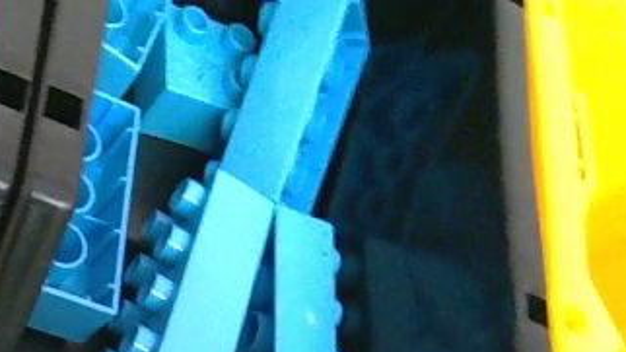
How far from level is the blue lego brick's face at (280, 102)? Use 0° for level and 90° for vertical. 45°.
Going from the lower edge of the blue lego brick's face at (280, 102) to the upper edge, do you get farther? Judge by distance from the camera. Yes.
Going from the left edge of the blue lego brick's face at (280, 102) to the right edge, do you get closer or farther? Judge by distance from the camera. Closer.
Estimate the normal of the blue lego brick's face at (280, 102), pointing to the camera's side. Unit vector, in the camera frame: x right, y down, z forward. [-0.09, -0.53, -0.84]
